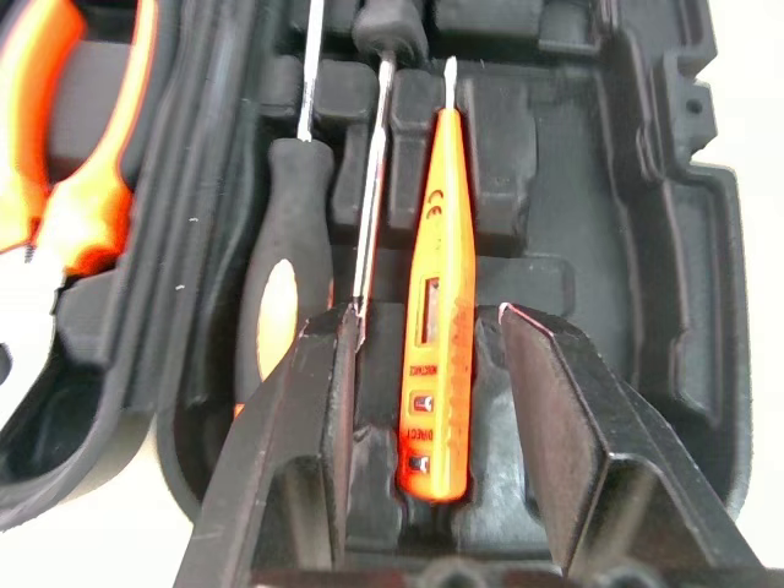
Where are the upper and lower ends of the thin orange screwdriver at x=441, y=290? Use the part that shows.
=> x=453, y=75 and x=429, y=502
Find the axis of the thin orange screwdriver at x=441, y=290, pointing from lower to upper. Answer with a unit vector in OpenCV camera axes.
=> (0.08, -0.95, 0.31)
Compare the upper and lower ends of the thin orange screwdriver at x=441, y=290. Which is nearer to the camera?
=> The lower end.
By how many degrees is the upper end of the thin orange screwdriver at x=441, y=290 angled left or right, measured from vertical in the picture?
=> Right by 3°.
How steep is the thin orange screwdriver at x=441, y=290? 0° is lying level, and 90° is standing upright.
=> 2°.
